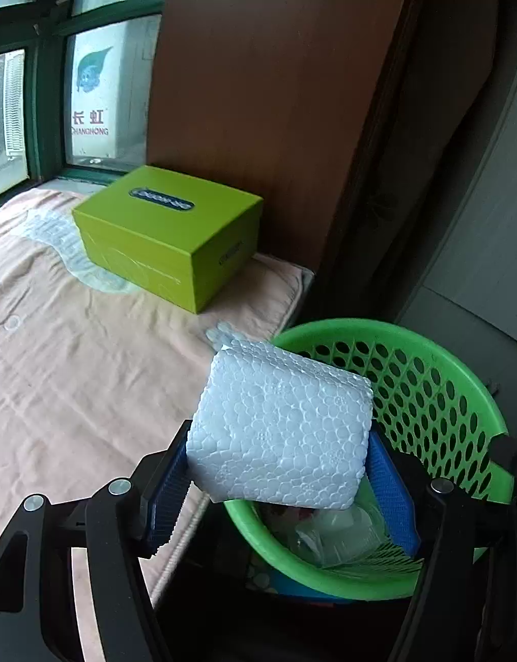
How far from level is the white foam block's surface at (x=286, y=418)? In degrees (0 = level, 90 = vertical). 10 deg.
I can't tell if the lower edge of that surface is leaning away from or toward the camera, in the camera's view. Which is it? Toward the camera.
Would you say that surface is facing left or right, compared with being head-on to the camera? Right.
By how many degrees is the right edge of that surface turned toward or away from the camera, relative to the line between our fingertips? 8 deg away from the camera.
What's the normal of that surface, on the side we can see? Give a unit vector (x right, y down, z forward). (0.09, -0.54, -0.84)
